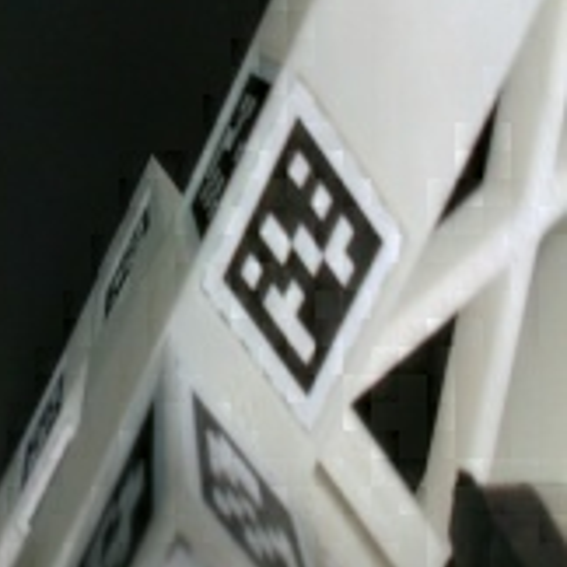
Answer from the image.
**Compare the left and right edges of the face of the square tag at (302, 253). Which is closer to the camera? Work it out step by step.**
Normal (right, down, forward): x=0.26, y=0.25, z=-0.93
Result: The left edge.

